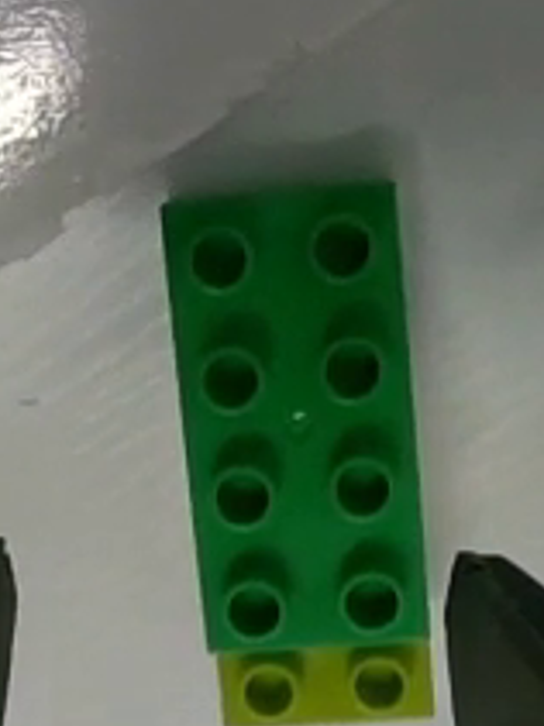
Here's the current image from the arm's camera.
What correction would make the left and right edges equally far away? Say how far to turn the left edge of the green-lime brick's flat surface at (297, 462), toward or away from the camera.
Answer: Turn it 1 degree away from the camera.
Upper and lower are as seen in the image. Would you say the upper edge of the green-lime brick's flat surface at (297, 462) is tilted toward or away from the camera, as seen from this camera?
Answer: Toward.
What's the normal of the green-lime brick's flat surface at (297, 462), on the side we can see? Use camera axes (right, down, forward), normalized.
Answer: (0.00, 0.15, -0.99)
